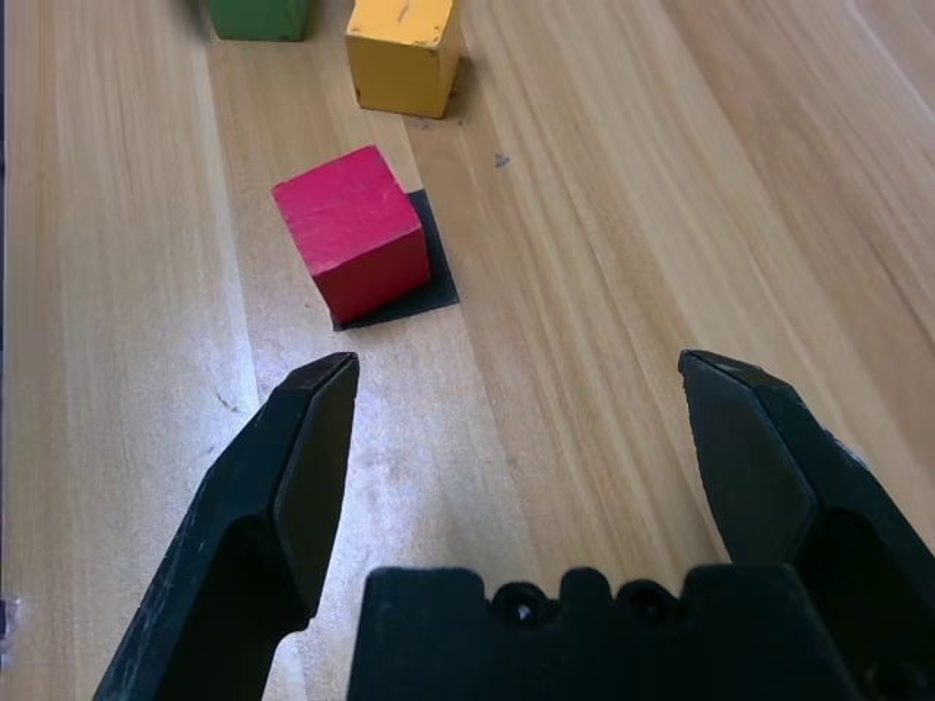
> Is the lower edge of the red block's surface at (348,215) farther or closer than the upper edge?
Closer
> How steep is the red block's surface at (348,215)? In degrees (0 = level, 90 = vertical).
2 degrees
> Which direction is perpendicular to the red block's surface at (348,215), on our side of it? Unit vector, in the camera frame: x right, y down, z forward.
x=0.02, y=-0.33, z=-0.94
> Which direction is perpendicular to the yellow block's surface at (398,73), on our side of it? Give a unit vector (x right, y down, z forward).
x=-0.18, y=0.91, z=-0.38
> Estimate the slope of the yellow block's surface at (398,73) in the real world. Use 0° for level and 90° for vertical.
88 degrees
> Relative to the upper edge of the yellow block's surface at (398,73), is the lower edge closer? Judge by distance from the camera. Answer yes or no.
No
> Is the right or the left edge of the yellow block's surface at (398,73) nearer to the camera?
Right
